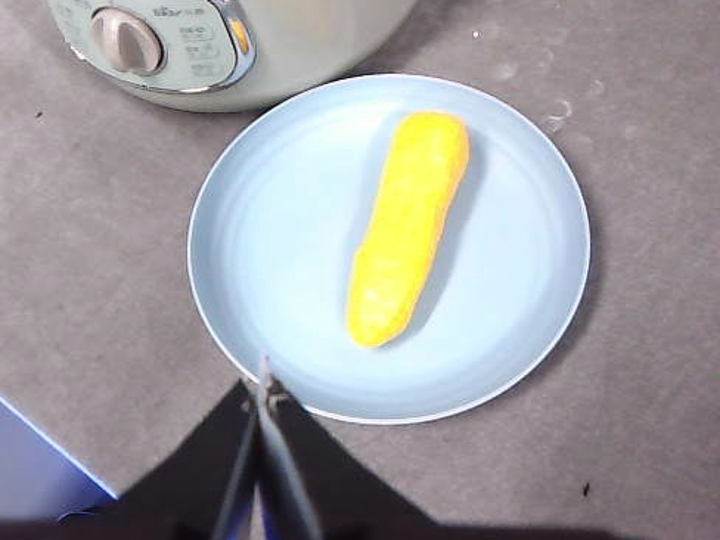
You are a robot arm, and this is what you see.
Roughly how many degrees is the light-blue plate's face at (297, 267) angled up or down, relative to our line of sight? 25 degrees up.
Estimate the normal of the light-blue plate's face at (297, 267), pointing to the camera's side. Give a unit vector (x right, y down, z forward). x=-0.05, y=-0.42, z=-0.90
